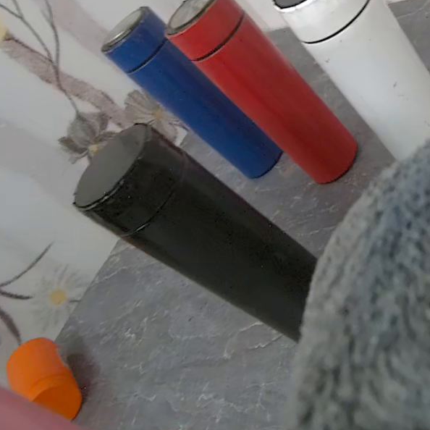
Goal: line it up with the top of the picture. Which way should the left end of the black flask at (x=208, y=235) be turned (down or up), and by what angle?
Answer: turn it down by 36°
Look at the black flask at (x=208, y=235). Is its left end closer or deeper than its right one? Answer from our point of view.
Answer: closer
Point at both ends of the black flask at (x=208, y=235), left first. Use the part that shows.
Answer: (x=94, y=152) and (x=314, y=312)
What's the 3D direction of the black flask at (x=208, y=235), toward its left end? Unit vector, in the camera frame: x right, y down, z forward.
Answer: [-0.70, -0.53, -0.48]
